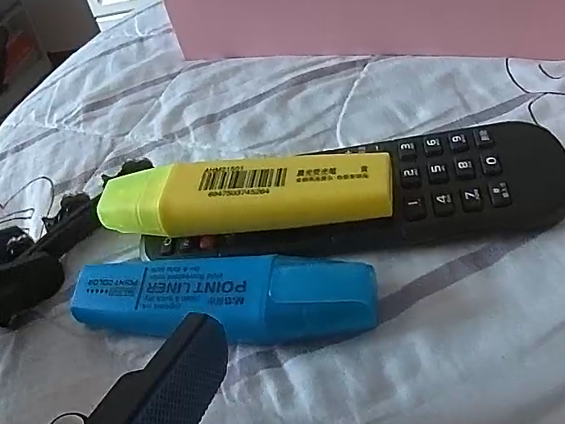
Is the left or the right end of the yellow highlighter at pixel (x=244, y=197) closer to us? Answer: the right end
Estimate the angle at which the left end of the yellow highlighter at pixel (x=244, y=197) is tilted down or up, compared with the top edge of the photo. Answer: down by 4°
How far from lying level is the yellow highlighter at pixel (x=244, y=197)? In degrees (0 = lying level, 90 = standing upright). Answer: 3°
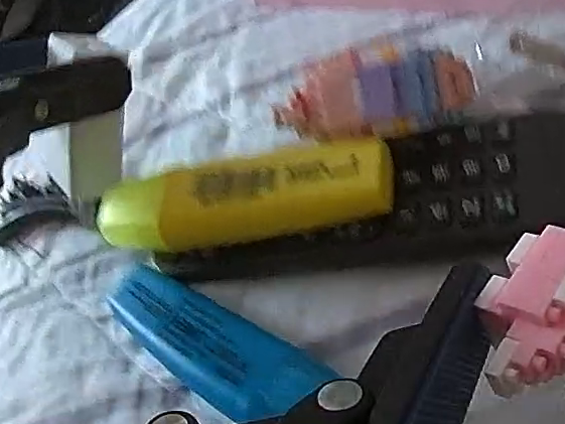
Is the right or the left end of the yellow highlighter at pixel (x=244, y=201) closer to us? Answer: the right end
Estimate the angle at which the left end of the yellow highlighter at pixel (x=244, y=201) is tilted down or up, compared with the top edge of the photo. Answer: down by 10°
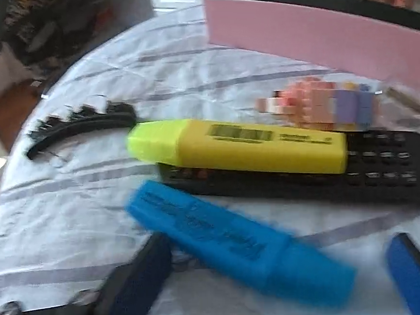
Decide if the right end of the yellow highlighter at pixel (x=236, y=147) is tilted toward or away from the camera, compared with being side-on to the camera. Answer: toward the camera
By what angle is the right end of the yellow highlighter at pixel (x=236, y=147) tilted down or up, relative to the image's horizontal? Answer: down by 4°
